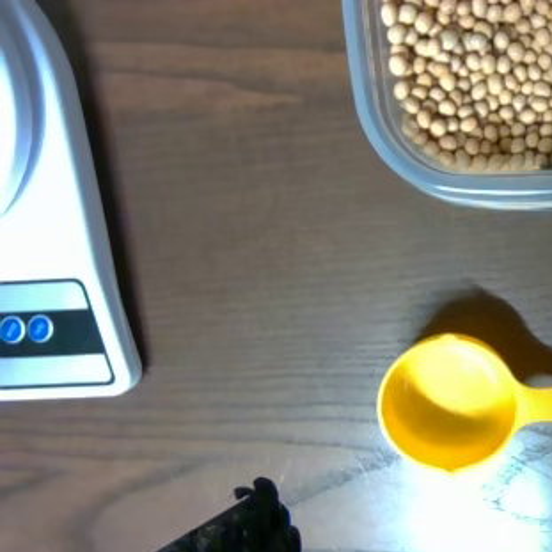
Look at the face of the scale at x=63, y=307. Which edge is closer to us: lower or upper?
The upper edge

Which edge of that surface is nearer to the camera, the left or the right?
The right edge

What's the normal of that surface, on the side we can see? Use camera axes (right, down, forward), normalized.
x=-0.45, y=0.22, z=-0.87

